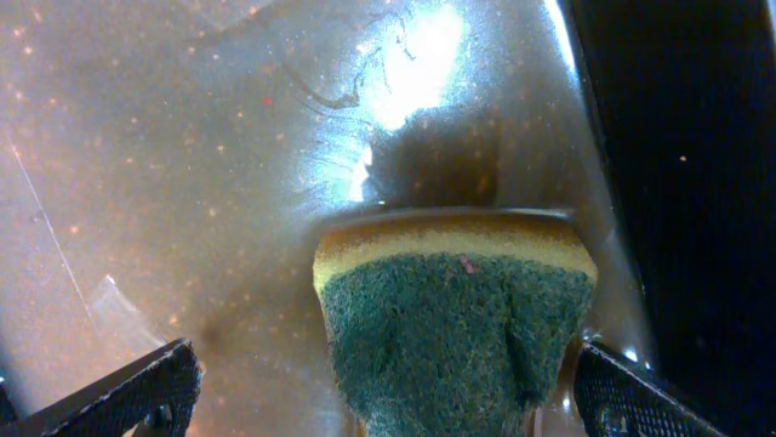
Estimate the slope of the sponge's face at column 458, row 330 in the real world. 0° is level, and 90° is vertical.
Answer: 5 degrees
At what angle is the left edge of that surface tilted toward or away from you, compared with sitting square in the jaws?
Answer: Away by 5 degrees
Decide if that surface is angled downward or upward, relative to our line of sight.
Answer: Down
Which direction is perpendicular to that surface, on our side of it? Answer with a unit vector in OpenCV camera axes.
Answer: x=-0.08, y=0.07, z=-0.99
